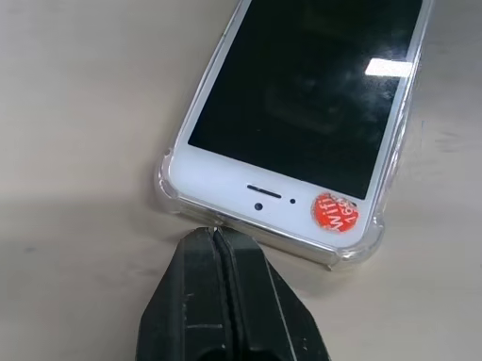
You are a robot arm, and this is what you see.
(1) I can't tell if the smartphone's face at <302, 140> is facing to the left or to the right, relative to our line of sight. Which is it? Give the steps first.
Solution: Normal (right, down, forward): [0.09, -0.41, -0.91]
Result: Right.
